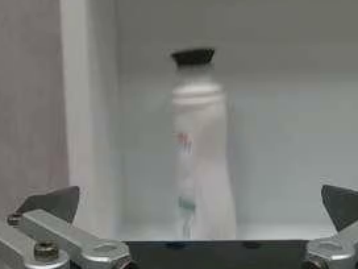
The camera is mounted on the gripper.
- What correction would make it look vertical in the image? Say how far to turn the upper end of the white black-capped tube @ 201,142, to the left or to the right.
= Turn it 5 degrees right
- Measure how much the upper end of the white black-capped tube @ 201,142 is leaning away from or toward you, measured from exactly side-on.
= 8 degrees toward
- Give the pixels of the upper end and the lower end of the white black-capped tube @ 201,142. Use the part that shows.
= 192,48 and 210,240
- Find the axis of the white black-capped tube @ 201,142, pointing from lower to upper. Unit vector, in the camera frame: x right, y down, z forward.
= x=-0.09, y=-0.99, z=-0.11
